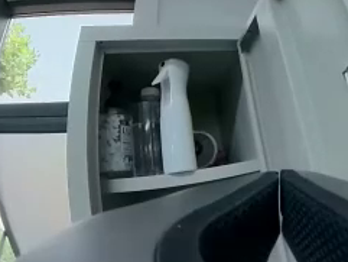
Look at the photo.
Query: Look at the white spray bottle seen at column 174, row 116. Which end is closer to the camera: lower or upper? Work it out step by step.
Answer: Ends: upper column 170, row 58; lower column 181, row 174
Axis, lower to upper (right, down, forward): [-0.11, -0.97, 0.22]
Result: Lower
